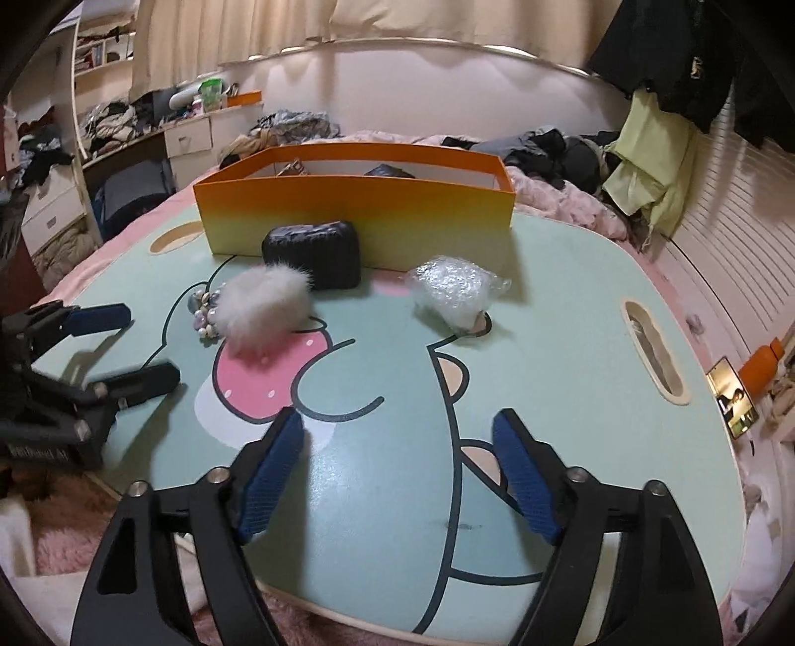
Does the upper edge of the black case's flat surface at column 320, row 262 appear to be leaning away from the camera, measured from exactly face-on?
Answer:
nope
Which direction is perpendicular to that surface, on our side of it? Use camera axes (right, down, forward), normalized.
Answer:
(0.10, 0.66, -0.75)
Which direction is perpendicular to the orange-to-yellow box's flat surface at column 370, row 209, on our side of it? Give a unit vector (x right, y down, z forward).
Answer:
(-0.20, 0.72, -0.67)
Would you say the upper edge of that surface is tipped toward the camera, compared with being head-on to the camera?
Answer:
yep
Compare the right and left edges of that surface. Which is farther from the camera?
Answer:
left
